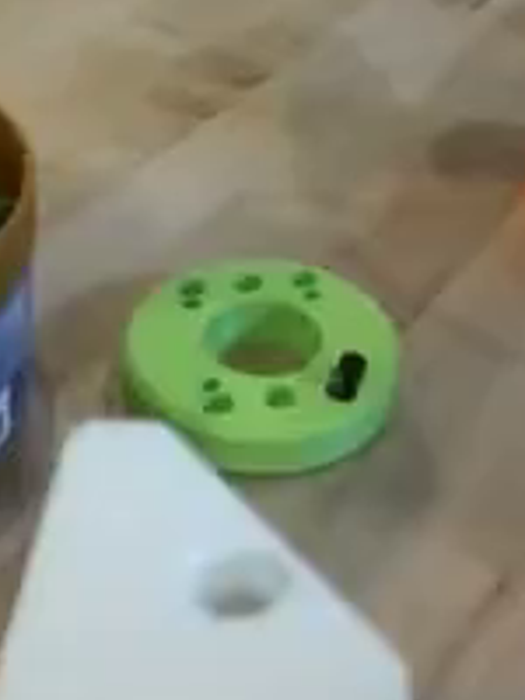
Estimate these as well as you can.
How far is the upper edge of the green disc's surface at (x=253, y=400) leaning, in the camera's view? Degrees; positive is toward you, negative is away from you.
-47
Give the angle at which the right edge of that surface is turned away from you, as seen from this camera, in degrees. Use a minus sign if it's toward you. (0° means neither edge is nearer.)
3
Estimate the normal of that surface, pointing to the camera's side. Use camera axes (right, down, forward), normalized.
[0.05, -0.76, -0.65]
